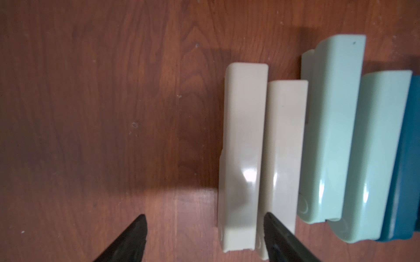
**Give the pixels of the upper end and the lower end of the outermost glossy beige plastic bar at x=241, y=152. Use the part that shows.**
x=248, y=62 and x=234, y=254

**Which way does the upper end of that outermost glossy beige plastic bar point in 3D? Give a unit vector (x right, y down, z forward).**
[0.05, -1.00, -0.08]

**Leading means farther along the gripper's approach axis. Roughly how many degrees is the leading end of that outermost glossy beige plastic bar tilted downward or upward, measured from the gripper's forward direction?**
upward by 68°

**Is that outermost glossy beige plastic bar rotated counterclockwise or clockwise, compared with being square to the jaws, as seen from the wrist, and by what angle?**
clockwise by 4°

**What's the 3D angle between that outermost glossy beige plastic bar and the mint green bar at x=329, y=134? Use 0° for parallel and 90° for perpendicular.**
4°

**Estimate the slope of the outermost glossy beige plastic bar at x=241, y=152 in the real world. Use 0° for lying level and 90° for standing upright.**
2°

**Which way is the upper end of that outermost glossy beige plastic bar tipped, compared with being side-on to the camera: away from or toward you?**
toward me

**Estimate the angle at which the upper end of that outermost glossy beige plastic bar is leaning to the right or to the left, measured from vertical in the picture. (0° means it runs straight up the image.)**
to the right by 4°

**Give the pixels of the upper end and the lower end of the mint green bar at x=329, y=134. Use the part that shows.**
x=340, y=34 and x=318, y=227

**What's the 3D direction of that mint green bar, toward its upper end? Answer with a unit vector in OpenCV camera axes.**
[0.01, -0.99, -0.13]

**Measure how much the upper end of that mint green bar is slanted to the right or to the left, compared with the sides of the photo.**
to the right by 7°

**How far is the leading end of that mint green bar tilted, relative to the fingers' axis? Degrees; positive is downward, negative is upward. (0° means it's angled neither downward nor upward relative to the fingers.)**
-71

